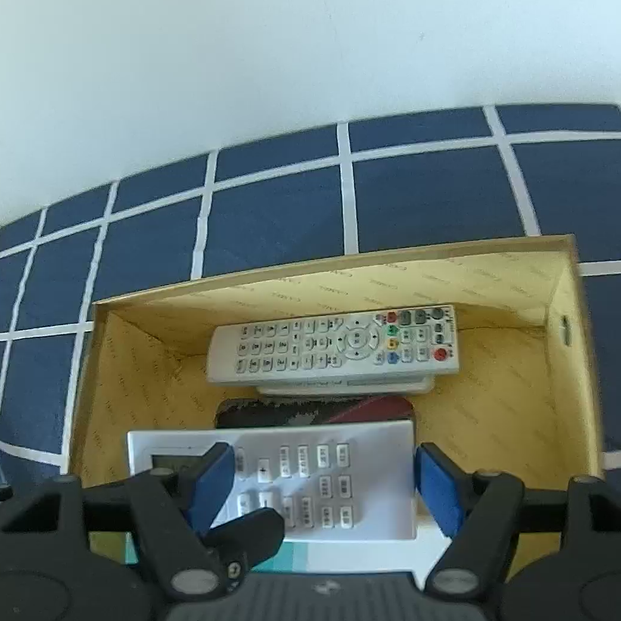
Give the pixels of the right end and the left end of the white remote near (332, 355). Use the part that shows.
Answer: (458, 346) and (206, 363)
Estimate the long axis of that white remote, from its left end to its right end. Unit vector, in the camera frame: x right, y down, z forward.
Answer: (0.96, -0.09, -0.26)
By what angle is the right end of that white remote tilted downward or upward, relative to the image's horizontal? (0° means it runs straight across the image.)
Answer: 4 degrees up
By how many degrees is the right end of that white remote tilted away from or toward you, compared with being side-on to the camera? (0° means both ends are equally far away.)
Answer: 14 degrees toward
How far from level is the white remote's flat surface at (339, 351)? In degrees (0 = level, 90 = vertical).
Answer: 3 degrees
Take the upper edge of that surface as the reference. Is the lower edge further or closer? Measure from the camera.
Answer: Closer
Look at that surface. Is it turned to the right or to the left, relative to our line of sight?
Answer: Left
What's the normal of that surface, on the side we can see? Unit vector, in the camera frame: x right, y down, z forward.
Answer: (-0.28, -0.45, -0.85)
